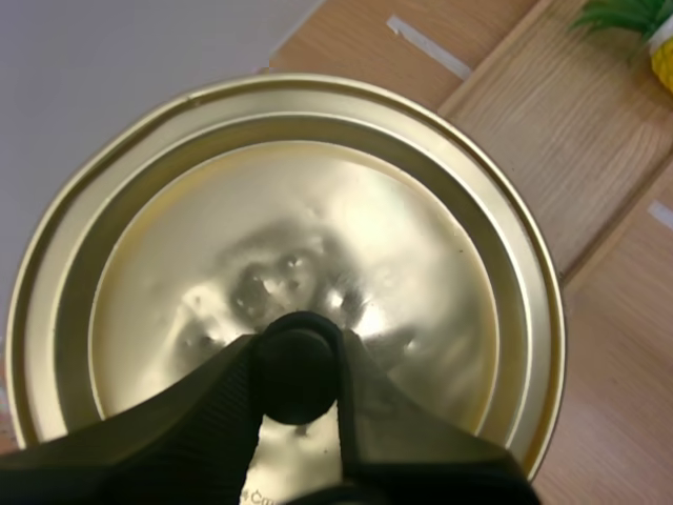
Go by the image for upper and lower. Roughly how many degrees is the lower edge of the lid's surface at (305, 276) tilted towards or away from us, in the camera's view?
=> away from us by 4°
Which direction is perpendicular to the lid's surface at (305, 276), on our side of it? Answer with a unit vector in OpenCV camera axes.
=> [0.04, 0.01, -1.00]
